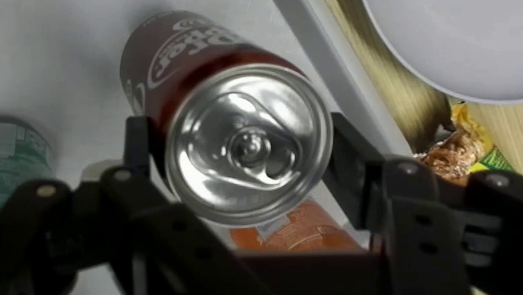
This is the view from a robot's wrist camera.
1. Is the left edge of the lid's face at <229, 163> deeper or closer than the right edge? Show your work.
Normal (right, down, forward): x=0.28, y=0.22, z=-0.93
Result: closer
